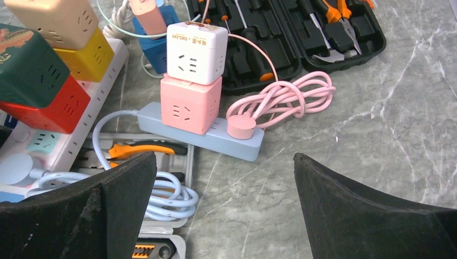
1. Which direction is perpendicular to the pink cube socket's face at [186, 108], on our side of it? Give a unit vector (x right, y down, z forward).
(-0.29, 0.49, -0.82)
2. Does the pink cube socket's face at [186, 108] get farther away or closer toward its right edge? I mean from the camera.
Closer
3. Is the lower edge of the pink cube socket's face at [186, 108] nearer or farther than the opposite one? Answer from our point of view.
Farther
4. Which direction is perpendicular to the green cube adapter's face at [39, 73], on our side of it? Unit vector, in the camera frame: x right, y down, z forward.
(0.97, 0.25, -0.06)
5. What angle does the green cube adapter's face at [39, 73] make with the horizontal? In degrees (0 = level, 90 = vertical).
88 deg
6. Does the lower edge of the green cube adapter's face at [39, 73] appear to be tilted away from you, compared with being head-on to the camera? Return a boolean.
True
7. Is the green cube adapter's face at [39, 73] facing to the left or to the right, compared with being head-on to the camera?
Right
